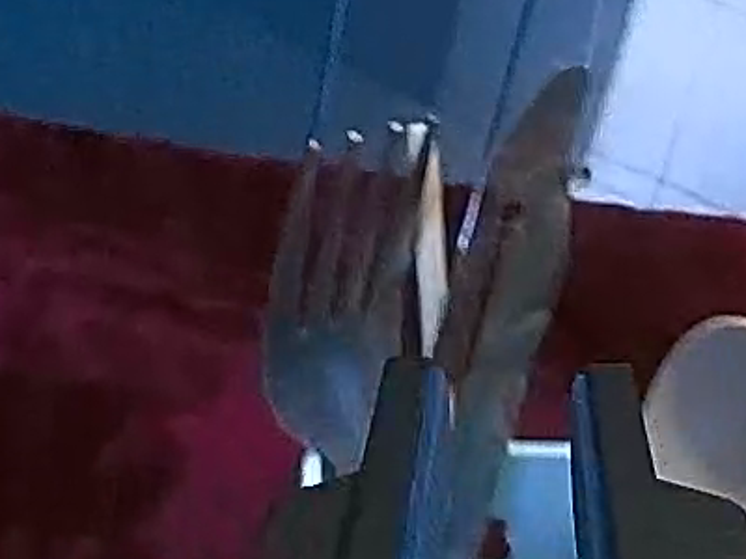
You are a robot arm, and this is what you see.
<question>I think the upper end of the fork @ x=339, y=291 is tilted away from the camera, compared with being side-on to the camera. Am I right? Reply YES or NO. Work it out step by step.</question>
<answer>Ends: upper x=376, y=115; lower x=304, y=467
Axis, lower to upper (right, down, forward): x=0.19, y=-0.88, z=-0.43
Result: NO</answer>
